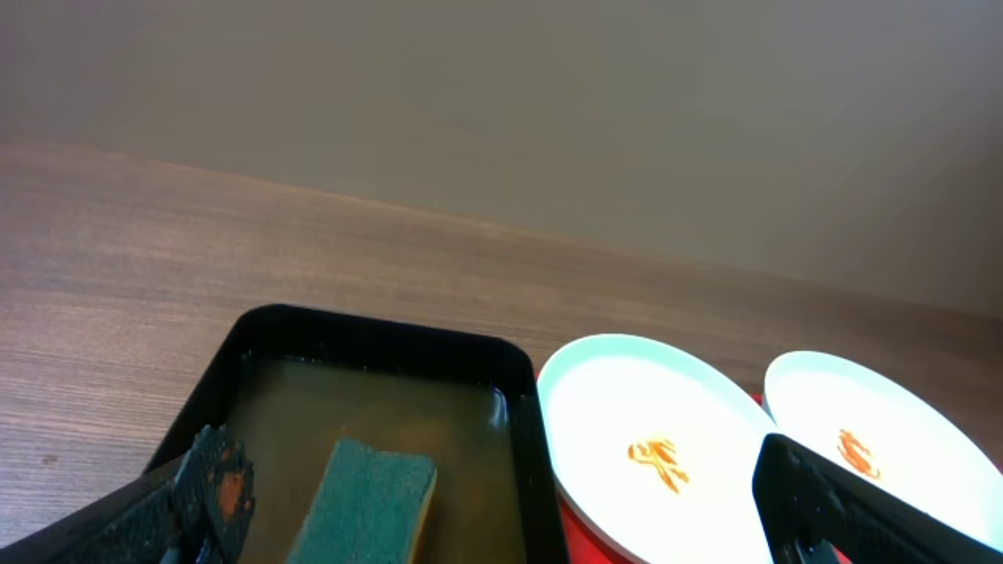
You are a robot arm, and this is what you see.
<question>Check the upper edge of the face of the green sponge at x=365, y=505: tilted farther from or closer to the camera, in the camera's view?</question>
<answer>Farther from the camera.</answer>
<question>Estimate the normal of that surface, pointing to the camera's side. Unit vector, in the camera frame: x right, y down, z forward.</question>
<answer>(0.19, -0.84, -0.51)</answer>
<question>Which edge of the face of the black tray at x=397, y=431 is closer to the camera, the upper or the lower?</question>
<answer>The lower edge.</answer>
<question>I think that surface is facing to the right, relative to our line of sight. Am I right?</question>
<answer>Yes.</answer>
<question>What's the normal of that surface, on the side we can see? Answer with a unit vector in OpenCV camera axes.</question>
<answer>(0.24, -0.84, -0.49)</answer>
